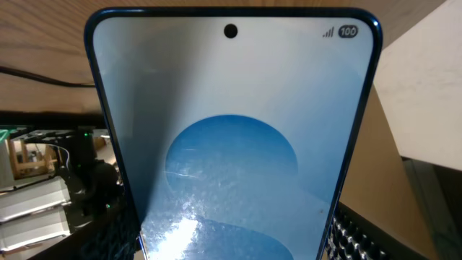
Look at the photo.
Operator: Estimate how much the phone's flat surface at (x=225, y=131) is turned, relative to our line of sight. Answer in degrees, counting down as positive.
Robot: 26
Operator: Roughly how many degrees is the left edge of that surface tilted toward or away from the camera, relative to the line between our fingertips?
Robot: away by 1°
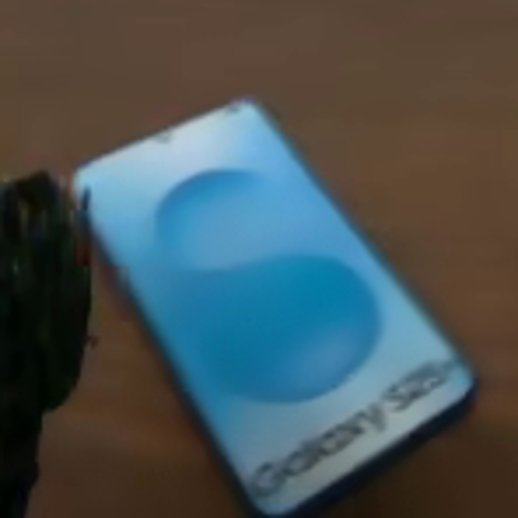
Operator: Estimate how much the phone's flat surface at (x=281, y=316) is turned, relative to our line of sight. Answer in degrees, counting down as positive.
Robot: -37
